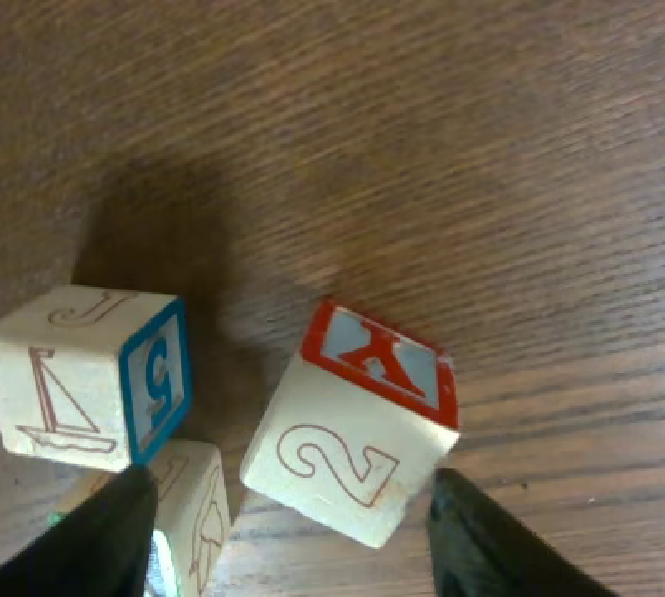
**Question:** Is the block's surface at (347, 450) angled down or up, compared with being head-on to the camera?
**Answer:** down

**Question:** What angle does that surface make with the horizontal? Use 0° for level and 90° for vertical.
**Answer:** 2 degrees

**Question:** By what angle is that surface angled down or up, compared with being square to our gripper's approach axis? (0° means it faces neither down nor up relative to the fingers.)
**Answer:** 5 degrees up

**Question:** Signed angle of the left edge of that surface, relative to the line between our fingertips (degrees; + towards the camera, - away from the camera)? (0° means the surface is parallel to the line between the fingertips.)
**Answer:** -11

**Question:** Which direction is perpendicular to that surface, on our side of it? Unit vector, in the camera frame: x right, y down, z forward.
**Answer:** [-0.13, 0.33, -0.93]

